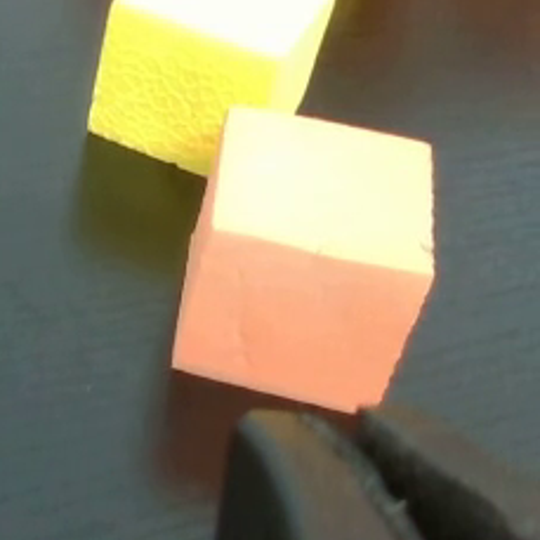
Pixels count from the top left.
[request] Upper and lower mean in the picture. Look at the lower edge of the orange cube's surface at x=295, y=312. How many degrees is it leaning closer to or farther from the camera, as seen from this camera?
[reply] 39° farther from the camera
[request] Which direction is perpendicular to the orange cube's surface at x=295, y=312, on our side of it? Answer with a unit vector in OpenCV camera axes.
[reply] (-0.11, 0.61, -0.78)
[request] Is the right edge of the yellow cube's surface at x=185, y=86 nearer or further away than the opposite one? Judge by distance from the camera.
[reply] nearer
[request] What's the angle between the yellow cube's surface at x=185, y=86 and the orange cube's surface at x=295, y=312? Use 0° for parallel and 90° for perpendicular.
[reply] 14°
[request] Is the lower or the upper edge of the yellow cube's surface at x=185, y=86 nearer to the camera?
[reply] the upper edge
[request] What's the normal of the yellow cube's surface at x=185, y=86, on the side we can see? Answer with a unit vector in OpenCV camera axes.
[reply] (-0.35, 0.56, -0.75)
